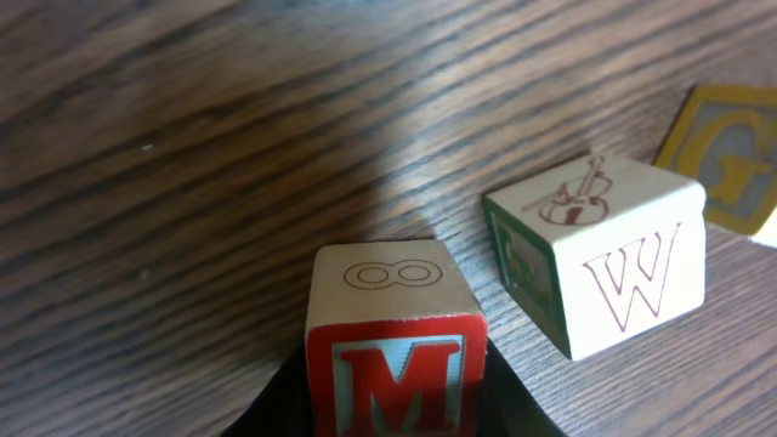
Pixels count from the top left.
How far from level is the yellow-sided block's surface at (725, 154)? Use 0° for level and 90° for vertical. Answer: 89 deg
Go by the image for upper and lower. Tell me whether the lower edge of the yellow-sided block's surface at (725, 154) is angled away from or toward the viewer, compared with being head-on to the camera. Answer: Toward
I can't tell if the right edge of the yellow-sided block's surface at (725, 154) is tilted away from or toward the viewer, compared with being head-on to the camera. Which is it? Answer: Toward
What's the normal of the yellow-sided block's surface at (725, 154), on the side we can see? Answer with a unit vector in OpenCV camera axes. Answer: (-0.93, -0.22, -0.28)
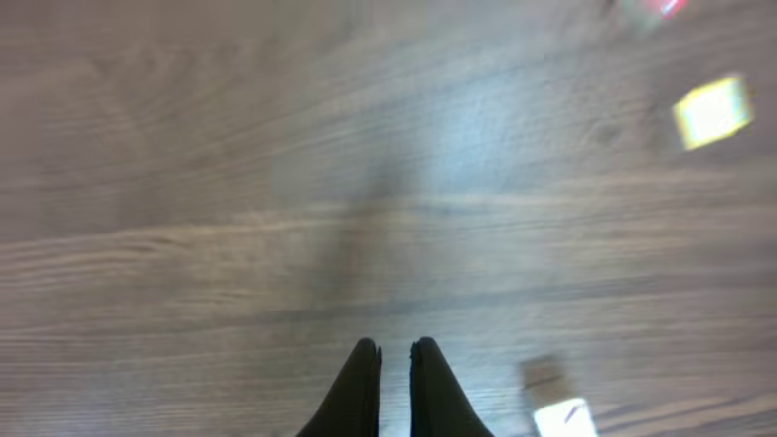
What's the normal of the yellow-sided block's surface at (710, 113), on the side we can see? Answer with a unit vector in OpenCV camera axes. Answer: (-0.06, 0.11, -0.99)
